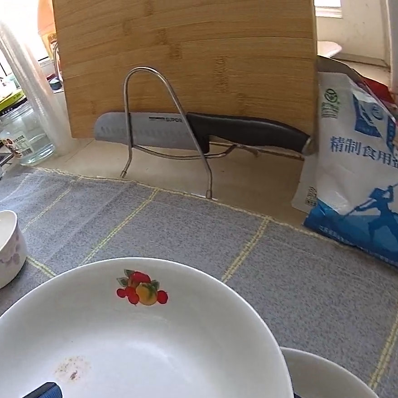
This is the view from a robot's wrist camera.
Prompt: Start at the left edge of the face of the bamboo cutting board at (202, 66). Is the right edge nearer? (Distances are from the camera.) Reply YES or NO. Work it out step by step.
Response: Normal (right, down, forward): [-0.54, 0.31, -0.78]
Result: YES

